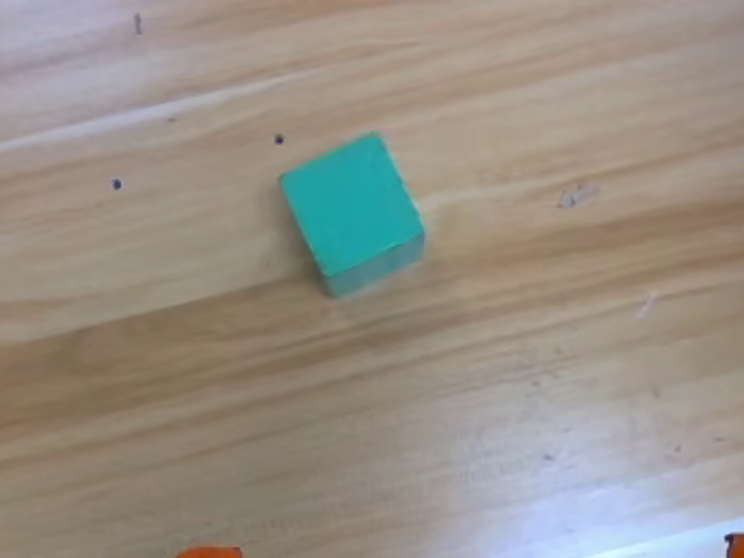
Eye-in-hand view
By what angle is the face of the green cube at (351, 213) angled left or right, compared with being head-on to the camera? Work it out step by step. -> Normal (right, down, forward): [-0.03, -0.21, -0.98]
Result: 3 degrees left
